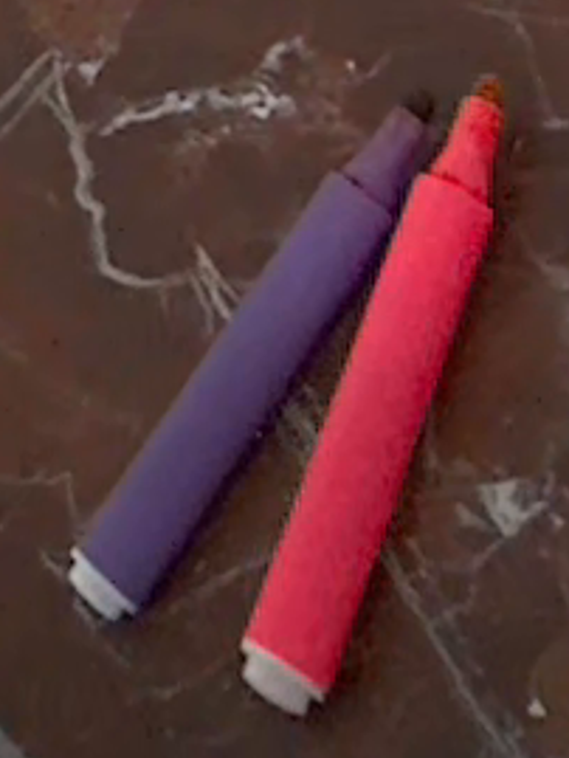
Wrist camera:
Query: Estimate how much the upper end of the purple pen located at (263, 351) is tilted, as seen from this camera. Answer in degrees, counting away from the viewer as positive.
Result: 0
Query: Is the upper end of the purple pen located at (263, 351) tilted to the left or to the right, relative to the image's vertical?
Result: To the right.
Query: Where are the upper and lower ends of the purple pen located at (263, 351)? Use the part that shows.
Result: (429, 101) and (91, 609)
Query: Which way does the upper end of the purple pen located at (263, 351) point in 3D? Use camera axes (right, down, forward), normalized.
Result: x=0.61, y=-0.79, z=0.00
